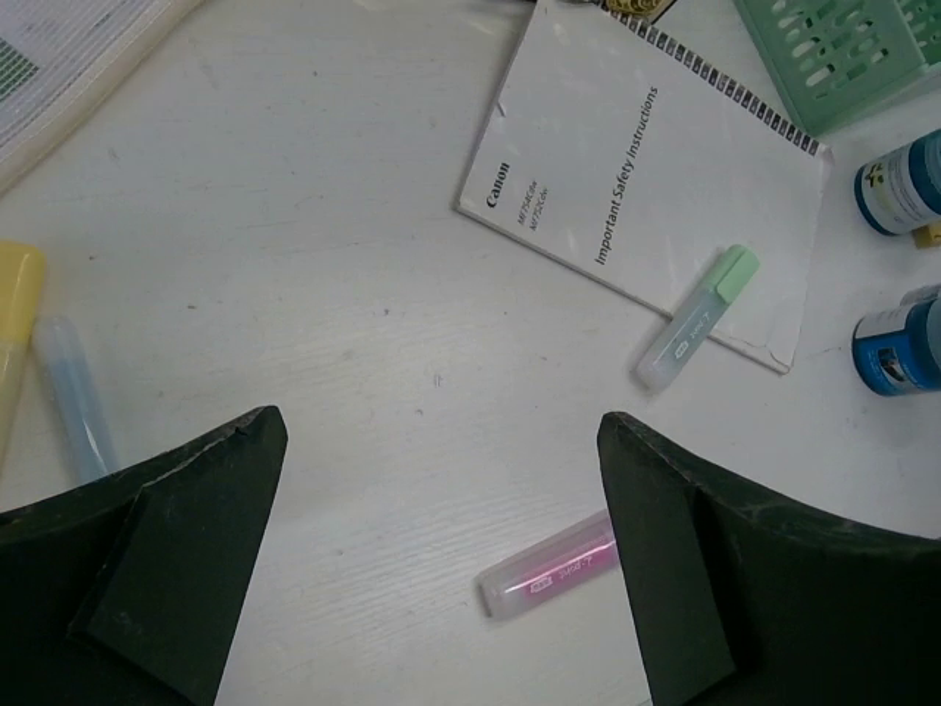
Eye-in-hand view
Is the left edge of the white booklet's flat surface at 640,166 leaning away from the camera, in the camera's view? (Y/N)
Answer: N
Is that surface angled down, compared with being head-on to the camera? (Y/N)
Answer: N
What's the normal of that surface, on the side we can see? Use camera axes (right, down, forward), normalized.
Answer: (0.35, -0.10, -0.93)
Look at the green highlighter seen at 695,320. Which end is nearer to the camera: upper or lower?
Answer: Lower.
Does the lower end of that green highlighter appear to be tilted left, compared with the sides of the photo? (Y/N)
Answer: Y
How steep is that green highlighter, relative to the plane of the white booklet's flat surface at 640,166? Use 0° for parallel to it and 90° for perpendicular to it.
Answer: 2°.
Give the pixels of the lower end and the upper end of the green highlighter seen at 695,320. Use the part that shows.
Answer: 645,386 and 749,249
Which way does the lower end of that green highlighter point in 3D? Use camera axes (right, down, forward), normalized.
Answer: (-0.64, 0.71, -0.28)
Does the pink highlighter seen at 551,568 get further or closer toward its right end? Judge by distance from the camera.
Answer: Further.
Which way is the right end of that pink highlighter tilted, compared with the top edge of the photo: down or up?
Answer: Up.
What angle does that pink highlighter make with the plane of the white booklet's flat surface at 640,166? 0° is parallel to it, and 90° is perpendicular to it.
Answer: 2°.
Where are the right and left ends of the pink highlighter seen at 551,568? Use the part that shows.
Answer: 619,534 and 482,602
